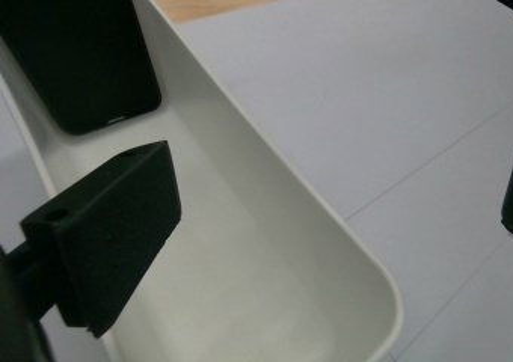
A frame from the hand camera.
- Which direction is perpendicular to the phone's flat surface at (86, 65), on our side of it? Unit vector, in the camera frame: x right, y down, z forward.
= x=0.54, y=0.58, z=-0.61
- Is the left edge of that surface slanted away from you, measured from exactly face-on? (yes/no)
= No.
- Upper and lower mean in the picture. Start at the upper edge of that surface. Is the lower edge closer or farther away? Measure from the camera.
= Farther away.
